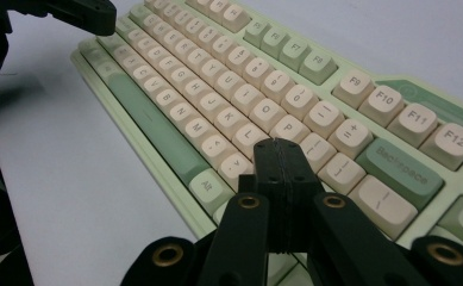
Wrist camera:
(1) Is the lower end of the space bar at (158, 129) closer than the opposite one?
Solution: Yes.
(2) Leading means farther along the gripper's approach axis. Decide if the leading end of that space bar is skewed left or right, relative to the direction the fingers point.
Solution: Left.
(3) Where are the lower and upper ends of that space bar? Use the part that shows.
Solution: (198, 176) and (112, 75)
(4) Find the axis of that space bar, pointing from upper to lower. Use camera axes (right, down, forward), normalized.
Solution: [0.62, 0.59, -0.52]
